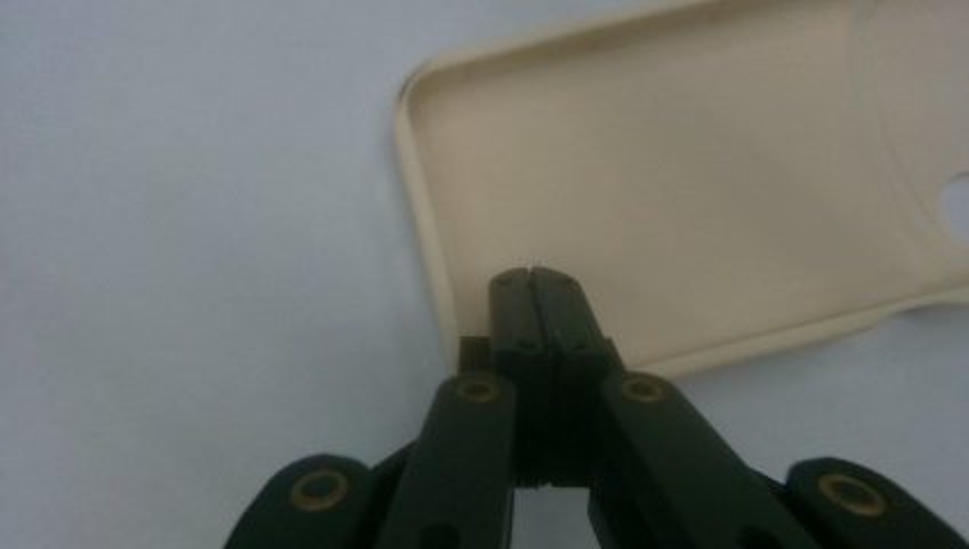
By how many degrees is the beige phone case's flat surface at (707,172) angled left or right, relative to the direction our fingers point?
right by 1°
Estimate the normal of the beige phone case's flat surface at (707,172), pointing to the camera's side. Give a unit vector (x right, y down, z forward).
x=0.03, y=-0.07, z=-1.00
